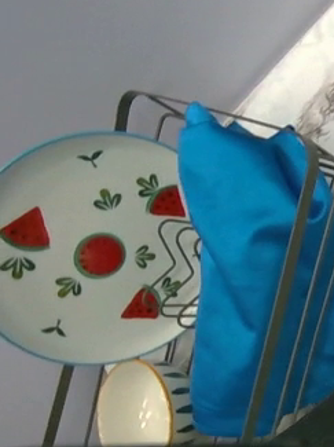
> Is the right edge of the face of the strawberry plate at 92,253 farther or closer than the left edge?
farther
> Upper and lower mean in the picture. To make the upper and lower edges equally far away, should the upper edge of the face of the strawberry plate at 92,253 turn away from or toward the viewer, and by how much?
turn it away from the viewer by 16°
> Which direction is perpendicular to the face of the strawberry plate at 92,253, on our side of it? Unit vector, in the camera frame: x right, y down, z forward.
(0.38, 0.23, -0.89)
